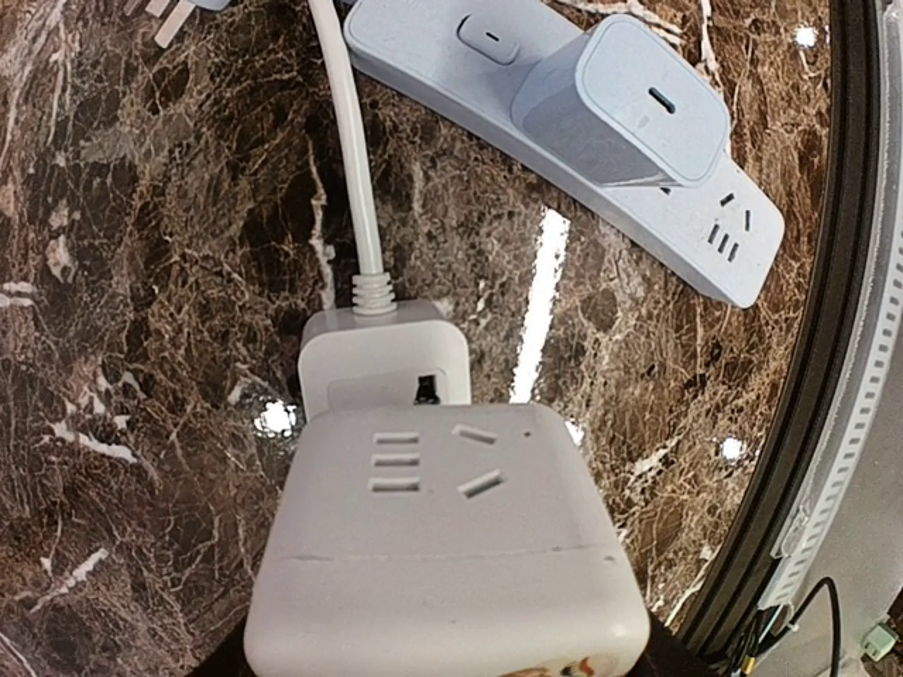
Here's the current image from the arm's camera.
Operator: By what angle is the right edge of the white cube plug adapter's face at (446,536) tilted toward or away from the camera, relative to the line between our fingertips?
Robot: 1° away from the camera.
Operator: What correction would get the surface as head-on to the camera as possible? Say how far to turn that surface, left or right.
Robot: 0°.
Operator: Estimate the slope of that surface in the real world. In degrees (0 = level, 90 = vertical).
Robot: 80°.
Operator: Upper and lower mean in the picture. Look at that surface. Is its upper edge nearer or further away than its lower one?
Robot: Further away.
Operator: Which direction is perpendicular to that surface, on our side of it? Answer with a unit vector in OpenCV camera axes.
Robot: [0.00, -0.91, -0.41]
